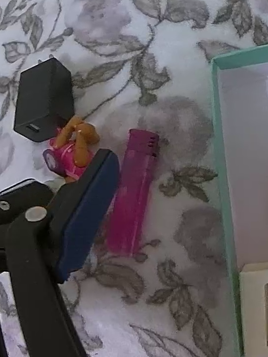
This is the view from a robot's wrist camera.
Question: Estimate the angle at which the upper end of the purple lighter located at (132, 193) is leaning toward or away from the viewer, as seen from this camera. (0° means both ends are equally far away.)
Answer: Toward by 3°.

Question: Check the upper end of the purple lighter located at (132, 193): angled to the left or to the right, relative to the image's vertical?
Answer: Right.

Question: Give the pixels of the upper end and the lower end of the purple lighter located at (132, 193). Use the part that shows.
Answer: (147, 130) and (118, 255)

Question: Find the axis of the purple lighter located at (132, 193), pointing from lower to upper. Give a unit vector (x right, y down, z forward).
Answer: [0.24, -0.97, 0.00]

